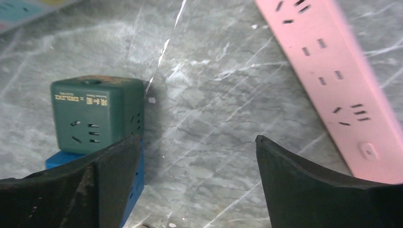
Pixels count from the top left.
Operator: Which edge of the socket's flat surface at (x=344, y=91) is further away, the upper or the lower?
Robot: The lower edge.
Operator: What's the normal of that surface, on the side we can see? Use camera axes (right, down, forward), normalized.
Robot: (-0.61, 0.47, -0.64)
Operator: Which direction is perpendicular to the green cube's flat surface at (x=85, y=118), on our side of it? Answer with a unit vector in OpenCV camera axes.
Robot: (-0.09, 0.24, -0.97)
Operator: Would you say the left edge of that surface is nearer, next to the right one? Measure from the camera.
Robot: No.
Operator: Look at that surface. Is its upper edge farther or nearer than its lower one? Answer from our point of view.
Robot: Nearer.
